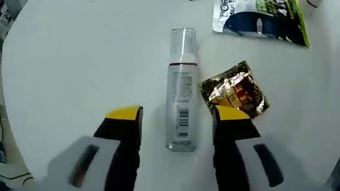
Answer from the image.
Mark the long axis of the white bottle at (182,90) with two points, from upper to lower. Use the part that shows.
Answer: (183,28) and (179,151)
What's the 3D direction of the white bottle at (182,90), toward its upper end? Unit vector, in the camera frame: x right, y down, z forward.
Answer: [0.05, -0.99, 0.14]
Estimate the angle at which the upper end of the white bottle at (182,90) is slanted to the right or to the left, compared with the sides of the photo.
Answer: To the right by 2°
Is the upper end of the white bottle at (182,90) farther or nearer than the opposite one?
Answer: Farther
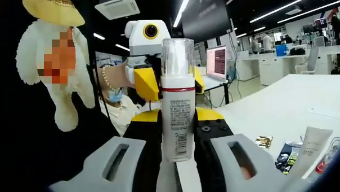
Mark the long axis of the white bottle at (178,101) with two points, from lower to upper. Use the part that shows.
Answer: (178,161) and (178,39)
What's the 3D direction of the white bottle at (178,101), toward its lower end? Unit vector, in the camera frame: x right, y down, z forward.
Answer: [0.00, 0.99, 0.15]
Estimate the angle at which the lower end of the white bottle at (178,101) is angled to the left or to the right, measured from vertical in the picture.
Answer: 0°
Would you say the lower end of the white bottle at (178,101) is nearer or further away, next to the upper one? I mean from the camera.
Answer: Further away
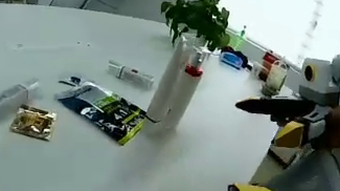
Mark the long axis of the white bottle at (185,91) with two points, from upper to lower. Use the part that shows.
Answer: (199,51) and (168,129)
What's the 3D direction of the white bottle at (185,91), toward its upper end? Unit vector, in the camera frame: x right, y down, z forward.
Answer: [0.35, -0.87, -0.35]
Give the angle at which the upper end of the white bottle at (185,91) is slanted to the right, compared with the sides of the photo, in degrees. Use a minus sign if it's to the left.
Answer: 22
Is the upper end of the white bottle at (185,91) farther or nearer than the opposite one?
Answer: Nearer
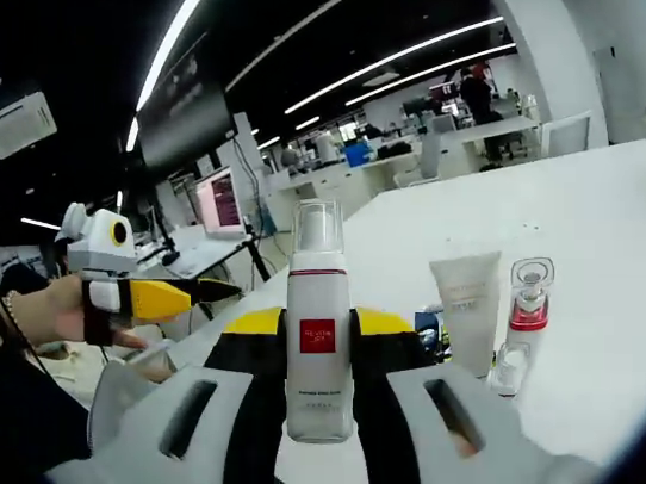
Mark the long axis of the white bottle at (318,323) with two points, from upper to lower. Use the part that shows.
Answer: (316,200) and (321,442)
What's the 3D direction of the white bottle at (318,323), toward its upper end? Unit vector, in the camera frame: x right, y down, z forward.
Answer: [-0.03, -0.91, 0.41]
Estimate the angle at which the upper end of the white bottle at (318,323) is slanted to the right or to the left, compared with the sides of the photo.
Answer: To the left by 1°
